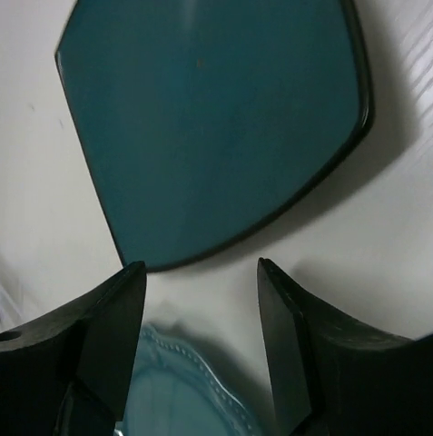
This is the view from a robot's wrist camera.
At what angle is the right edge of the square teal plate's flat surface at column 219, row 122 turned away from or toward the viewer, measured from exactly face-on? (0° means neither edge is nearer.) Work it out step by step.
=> Normal (right, down, forward): [-0.69, 0.10, -0.72]
Result: Toward the viewer by 43°
